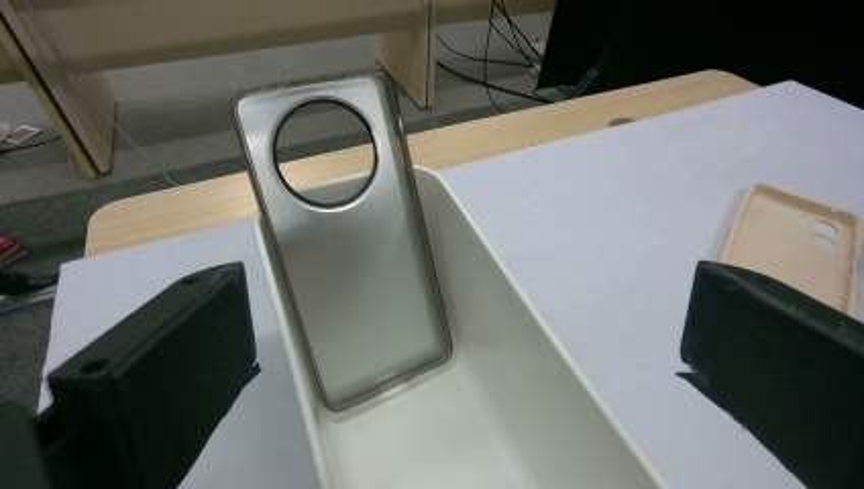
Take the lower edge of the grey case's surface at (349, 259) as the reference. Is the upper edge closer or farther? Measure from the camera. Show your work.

Normal (right, down, forward): [0.42, 0.12, -0.90]
Result: closer

